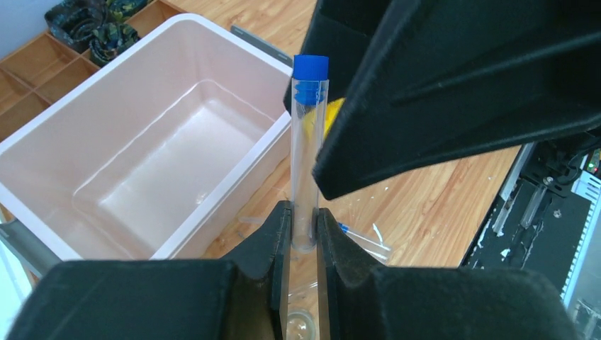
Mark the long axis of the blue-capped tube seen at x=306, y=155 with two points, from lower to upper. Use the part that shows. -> x=301, y=252 and x=311, y=55
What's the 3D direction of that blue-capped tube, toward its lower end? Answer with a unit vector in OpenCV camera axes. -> [-0.04, 0.93, 0.35]
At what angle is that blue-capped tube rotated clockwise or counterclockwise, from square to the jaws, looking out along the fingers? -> CW by 2°
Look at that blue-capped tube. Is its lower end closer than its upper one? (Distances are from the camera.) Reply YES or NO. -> NO
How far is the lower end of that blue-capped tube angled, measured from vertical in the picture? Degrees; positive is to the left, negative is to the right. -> 3
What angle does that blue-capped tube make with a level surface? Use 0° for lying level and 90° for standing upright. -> 46°
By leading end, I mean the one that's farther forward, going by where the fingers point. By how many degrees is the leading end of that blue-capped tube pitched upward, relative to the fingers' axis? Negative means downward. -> 61
